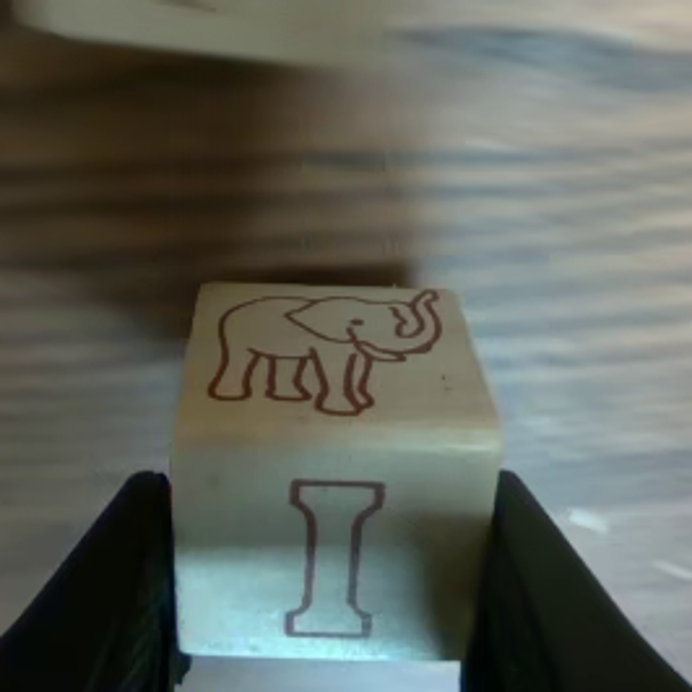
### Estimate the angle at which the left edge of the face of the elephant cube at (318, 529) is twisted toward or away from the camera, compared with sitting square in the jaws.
0 degrees.

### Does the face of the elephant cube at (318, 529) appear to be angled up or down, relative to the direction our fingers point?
Up.

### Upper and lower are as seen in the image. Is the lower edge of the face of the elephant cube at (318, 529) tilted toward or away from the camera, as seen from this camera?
Away from the camera.

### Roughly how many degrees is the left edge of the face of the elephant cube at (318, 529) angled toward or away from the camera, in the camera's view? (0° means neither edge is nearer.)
Toward the camera by 2 degrees.

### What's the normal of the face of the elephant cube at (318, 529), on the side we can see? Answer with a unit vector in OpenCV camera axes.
x=0.05, y=0.43, z=-0.90

